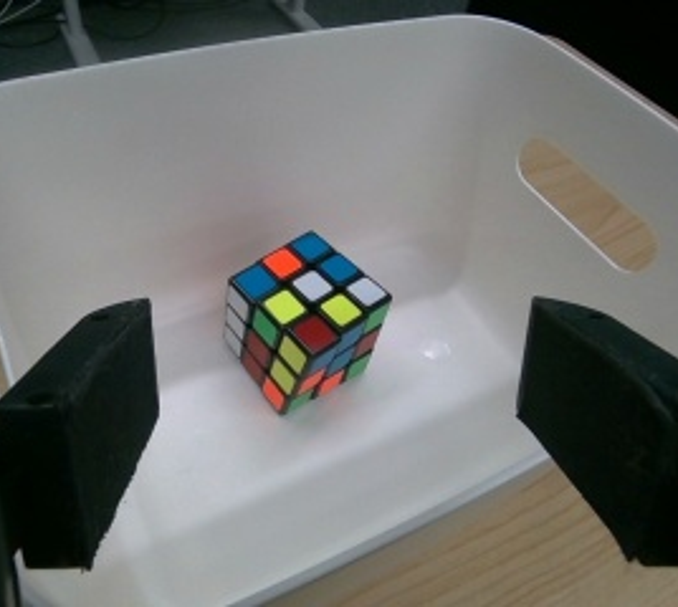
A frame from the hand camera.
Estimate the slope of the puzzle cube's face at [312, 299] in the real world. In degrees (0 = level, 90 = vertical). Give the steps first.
Normal (right, down, forward): [0.21, -0.60, -0.77]
Up: [0.17, -0.62, -0.76]
Result: 2 deg
